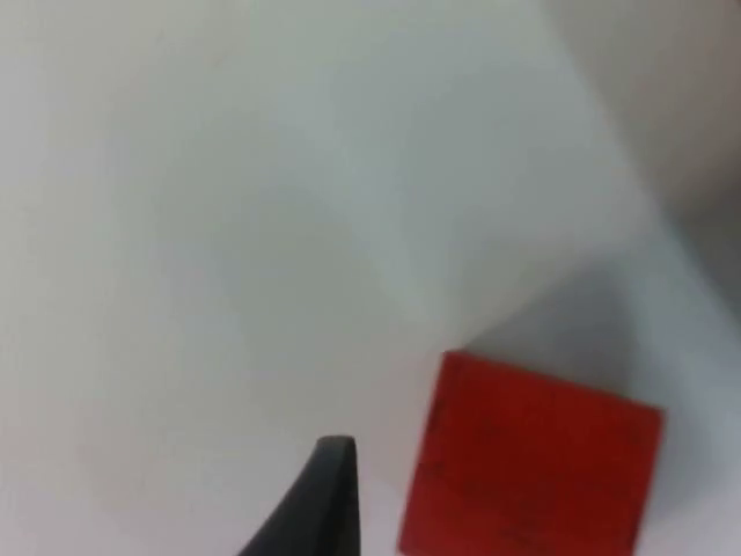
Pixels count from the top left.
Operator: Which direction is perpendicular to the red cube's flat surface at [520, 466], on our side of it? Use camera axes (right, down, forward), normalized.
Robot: [-0.22, -0.14, -0.96]
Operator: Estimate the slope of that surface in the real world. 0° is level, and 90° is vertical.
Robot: 2°
